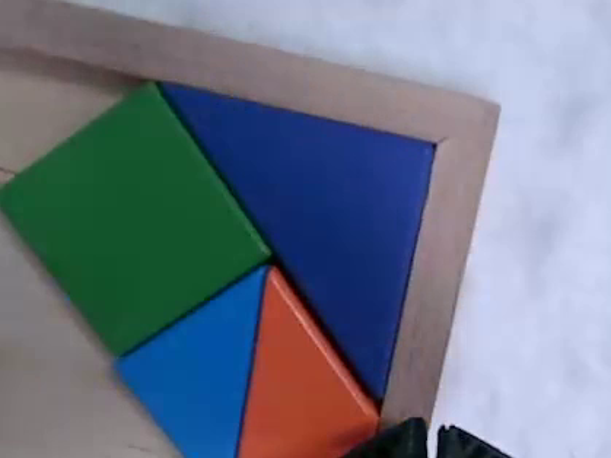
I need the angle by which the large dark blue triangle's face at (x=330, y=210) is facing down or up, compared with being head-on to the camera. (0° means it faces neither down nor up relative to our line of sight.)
up by 2°
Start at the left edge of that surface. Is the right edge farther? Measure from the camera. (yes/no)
no
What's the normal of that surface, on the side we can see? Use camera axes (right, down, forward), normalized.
(-0.20, 0.00, -0.98)
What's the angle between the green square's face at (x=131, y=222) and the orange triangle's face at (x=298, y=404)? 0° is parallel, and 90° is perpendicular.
3°
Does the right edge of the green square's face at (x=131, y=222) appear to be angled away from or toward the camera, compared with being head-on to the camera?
toward the camera
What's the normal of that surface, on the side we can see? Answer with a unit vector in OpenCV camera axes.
(-0.24, 0.00, -0.97)
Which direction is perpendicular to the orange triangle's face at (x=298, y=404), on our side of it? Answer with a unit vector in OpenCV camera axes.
(-0.19, 0.02, -0.98)
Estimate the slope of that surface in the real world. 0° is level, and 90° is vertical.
1°
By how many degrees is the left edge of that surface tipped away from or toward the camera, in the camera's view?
away from the camera by 12°
